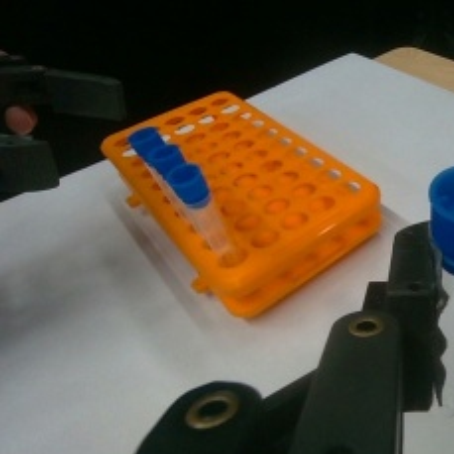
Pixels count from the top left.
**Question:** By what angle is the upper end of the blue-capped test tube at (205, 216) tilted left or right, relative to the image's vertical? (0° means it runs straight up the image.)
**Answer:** left by 29 degrees

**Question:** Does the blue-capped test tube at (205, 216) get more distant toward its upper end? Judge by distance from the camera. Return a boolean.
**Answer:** false

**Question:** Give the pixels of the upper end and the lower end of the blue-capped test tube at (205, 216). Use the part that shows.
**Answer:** (177, 165) and (231, 265)

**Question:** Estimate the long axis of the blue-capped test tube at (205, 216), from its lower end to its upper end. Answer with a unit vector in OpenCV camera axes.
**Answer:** (-0.29, -0.63, -0.73)

